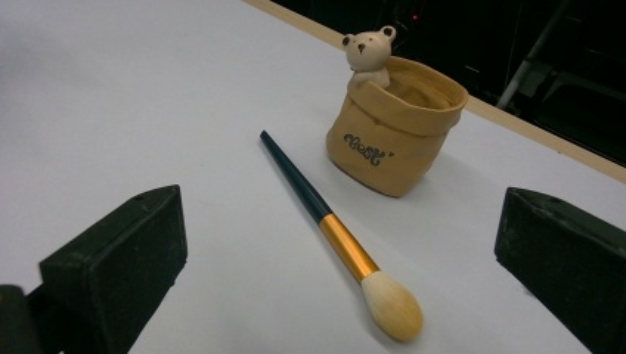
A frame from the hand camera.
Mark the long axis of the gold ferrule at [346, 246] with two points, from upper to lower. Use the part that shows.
[324, 217] and [369, 276]
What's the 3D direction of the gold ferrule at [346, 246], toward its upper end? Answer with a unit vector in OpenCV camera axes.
x=-0.51, y=-0.63, z=0.58
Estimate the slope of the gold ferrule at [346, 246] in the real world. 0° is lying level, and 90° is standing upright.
0°
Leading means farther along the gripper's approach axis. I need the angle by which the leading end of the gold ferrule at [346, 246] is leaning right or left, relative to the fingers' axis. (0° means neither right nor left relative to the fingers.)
34° left
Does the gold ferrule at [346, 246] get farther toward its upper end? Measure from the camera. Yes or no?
yes
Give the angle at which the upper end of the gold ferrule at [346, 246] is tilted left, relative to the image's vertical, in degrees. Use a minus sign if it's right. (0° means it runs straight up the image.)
37
